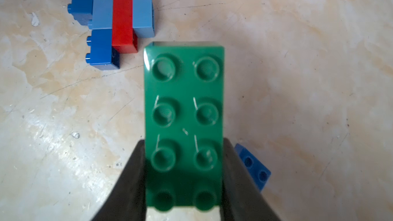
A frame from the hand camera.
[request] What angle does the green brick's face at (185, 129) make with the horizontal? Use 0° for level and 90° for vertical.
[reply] 16 degrees.
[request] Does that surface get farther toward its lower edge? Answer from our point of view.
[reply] Yes.
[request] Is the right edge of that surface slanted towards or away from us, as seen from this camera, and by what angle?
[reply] 3 degrees away.
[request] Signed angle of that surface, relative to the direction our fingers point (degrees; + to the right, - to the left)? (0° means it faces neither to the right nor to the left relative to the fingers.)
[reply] 2
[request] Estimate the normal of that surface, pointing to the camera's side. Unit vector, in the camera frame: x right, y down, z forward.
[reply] [0.10, 0.30, -0.95]
